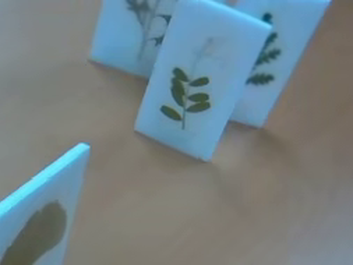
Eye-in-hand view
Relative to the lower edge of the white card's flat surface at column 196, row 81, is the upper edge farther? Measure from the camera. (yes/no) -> No.
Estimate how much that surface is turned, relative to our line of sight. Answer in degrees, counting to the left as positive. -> 18
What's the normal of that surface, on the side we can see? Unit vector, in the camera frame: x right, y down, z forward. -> x=-0.31, y=0.40, z=-0.86
